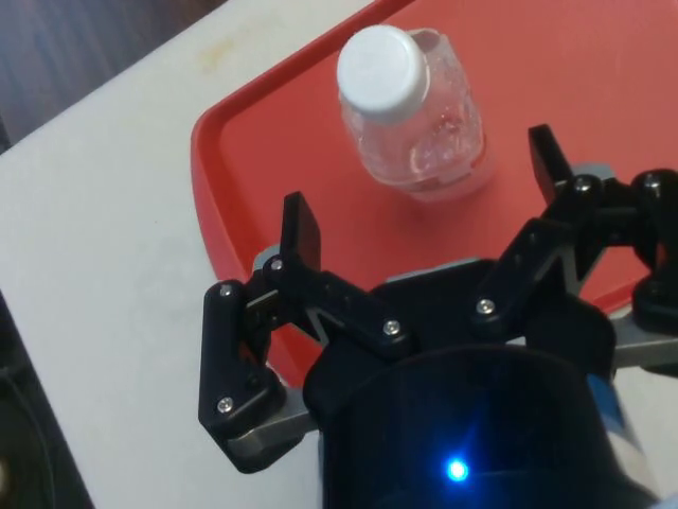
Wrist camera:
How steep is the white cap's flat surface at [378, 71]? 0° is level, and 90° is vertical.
2 deg
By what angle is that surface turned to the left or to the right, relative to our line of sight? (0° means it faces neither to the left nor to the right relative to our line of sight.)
13 deg left
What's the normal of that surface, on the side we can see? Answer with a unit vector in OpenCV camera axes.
x=-0.27, y=0.03, z=-0.96
